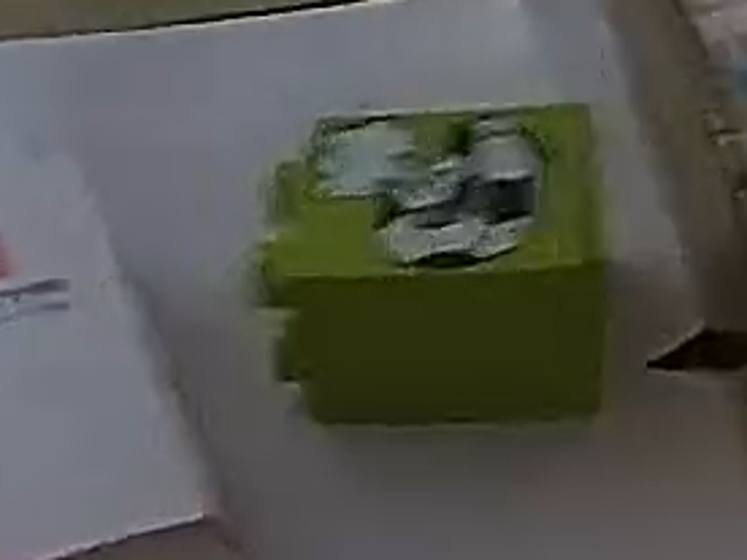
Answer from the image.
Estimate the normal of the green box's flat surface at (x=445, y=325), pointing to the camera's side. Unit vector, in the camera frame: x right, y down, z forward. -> (-0.08, 0.70, -0.71)
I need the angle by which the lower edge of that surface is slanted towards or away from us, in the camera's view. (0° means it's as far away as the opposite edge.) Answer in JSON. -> {"direction": "away", "degrees": 46}
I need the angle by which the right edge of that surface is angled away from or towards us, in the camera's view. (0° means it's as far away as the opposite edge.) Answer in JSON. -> {"direction": "towards", "degrees": 3}
